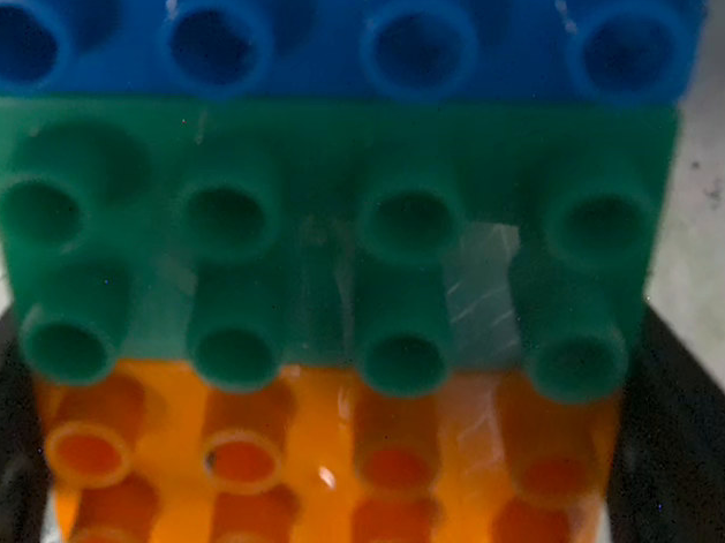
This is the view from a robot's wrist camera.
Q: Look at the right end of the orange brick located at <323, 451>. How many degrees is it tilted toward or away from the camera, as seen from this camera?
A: Toward by 4°.
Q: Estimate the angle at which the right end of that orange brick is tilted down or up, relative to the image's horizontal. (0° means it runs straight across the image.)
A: Down by 1°.
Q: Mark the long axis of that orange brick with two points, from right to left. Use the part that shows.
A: <627, 457> and <26, 445>
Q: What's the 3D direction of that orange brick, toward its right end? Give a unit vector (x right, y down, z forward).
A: x=1.00, y=-0.01, z=-0.01
